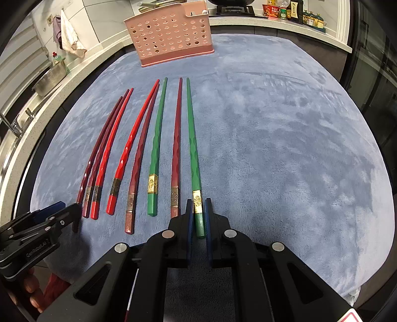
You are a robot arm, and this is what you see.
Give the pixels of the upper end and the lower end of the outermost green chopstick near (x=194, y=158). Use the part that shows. (x=187, y=78) and (x=201, y=239)
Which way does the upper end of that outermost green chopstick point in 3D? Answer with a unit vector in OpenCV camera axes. [-0.09, -0.84, 0.54]
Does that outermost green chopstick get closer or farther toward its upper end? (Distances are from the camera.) farther
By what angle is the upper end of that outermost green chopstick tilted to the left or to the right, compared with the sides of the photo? 5° left
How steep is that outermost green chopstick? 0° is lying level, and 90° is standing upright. 1°
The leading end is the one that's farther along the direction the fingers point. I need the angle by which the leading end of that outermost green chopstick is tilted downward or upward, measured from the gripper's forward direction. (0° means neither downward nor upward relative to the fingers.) 44° up
